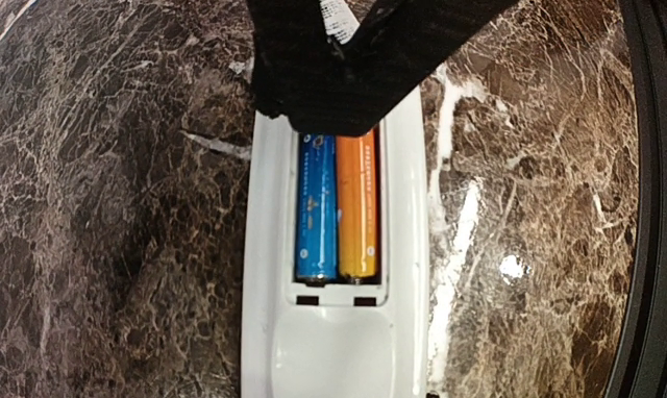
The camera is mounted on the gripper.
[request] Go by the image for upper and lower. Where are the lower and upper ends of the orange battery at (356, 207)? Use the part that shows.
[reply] (359, 281) and (353, 132)
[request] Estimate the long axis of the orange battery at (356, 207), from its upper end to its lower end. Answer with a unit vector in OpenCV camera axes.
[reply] x=0.02, y=0.97, z=-0.24
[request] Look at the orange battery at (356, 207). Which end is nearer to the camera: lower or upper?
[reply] lower
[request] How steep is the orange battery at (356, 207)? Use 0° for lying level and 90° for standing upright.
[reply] 2°
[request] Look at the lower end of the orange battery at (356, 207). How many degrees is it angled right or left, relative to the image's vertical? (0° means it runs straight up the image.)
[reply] 2° right
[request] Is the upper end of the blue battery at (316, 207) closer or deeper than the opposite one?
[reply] deeper
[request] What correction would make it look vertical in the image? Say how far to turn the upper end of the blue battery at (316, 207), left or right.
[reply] 0°
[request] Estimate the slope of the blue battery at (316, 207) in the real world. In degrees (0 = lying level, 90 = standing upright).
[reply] 0°
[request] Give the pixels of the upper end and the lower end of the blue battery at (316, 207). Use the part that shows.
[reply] (315, 134) and (316, 280)
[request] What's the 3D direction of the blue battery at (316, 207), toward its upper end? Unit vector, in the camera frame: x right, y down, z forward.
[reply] x=-0.02, y=-0.96, z=0.27
